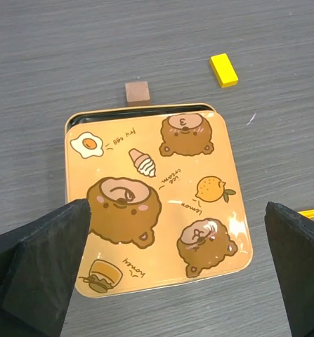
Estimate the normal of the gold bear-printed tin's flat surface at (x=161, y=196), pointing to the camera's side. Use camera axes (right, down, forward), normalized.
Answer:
(0.04, -0.30, -0.95)
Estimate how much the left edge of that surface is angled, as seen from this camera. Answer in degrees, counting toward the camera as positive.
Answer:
3
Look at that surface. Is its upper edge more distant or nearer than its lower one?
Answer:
more distant
